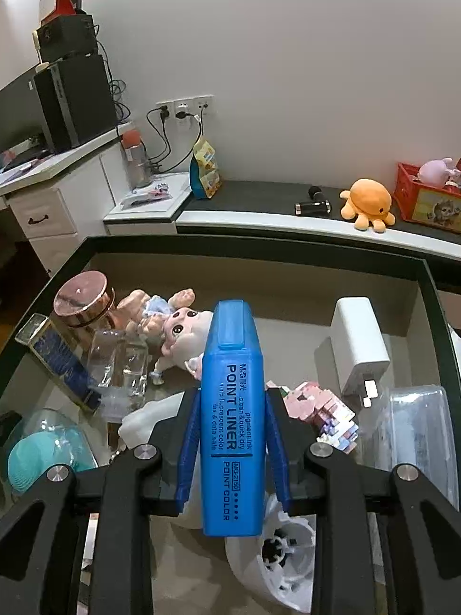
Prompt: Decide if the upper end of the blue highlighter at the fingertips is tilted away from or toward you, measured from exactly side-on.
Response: away from me

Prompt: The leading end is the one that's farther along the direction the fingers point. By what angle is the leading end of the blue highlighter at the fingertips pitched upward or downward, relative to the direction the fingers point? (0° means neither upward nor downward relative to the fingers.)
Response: 43° upward

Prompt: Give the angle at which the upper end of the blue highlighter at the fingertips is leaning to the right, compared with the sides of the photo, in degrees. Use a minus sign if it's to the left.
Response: 1

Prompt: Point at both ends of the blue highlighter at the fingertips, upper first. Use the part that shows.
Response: [233, 300] and [231, 536]

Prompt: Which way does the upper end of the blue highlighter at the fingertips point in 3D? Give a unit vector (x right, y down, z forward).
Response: x=0.01, y=-0.81, z=0.58

